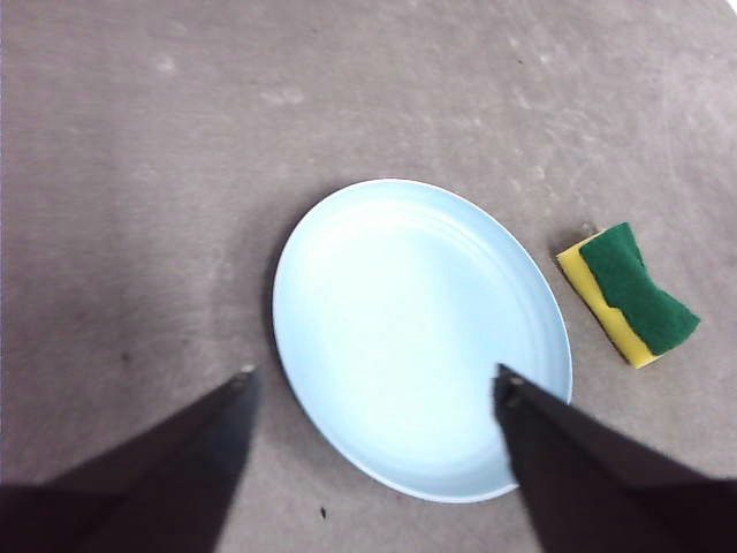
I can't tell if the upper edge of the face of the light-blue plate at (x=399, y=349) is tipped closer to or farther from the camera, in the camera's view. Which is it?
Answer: farther from the camera
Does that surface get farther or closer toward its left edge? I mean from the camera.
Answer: closer
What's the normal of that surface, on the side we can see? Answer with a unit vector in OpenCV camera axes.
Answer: x=0.39, y=-0.44, z=-0.81
